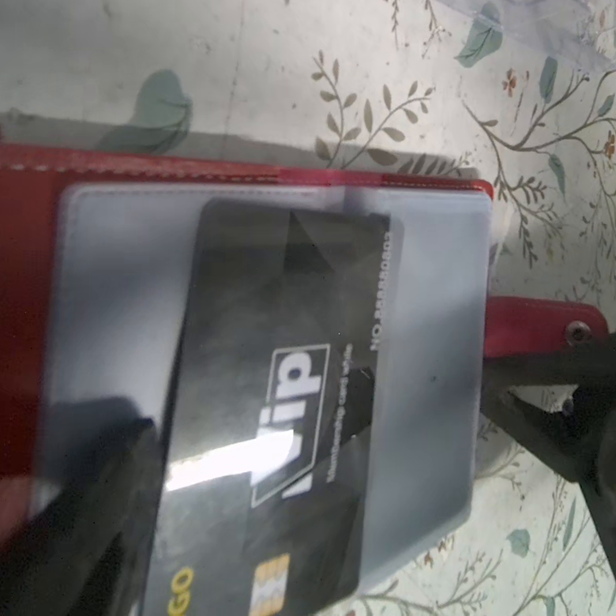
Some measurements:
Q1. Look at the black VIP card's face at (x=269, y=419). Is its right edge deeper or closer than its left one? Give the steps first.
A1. Normal (right, down, forward): (0.60, 0.24, -0.76)
Result: deeper

